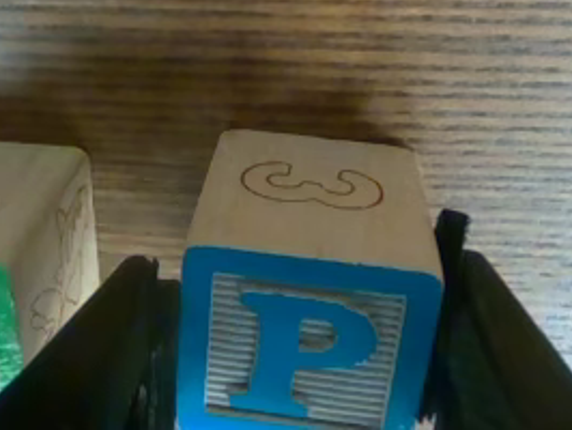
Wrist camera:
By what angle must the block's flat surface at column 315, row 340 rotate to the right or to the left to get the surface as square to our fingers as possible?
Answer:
turn it right by 6°
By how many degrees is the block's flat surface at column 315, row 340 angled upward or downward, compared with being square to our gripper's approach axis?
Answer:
up by 10°
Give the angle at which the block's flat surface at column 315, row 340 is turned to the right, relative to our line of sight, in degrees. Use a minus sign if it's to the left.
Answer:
-3
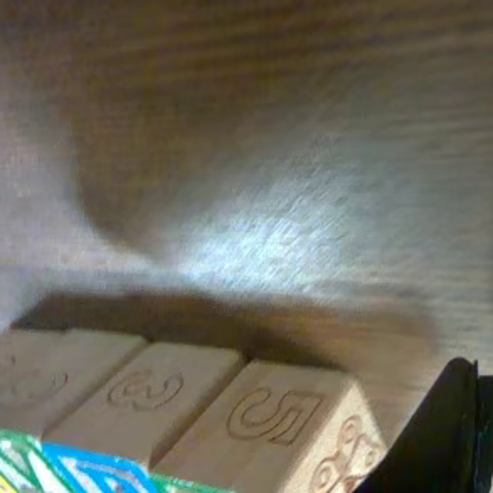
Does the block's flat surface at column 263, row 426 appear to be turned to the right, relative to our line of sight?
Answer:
no
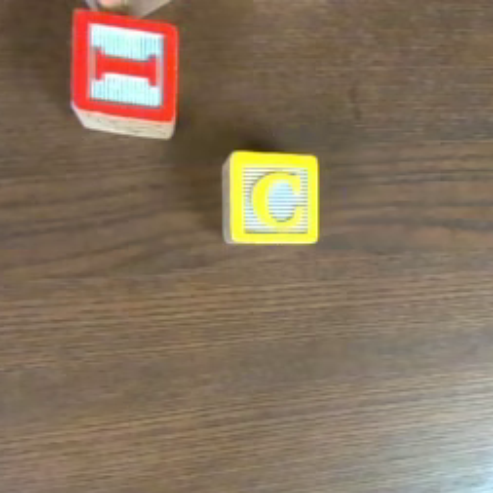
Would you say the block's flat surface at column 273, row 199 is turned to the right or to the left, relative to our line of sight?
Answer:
right
